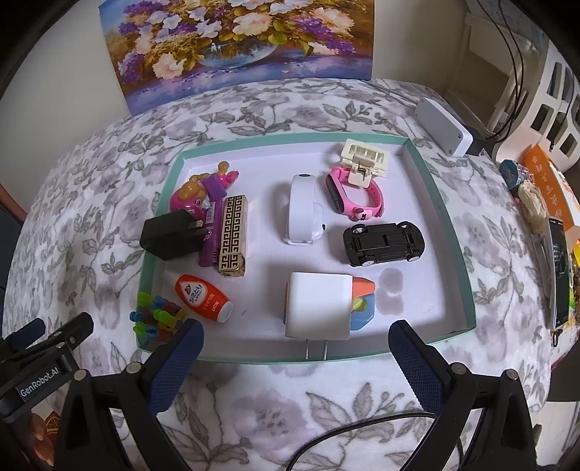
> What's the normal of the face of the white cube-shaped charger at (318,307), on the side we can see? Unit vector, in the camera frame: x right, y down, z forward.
(-0.04, -0.28, -0.96)
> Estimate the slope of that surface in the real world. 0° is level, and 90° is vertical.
12 deg.
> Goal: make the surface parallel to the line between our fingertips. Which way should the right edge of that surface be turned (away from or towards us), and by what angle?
Turn it 2 deg away from us.
